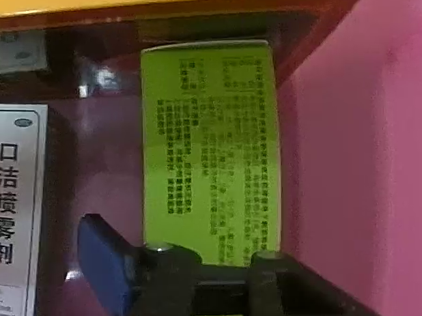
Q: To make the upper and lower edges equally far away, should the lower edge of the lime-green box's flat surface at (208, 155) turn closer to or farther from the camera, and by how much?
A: Turn it farther from the camera by 2°.
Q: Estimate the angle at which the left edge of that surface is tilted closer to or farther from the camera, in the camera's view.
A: Closer to the camera by 4°.
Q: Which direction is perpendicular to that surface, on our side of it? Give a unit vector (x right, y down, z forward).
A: [0.07, -0.04, -1.00]
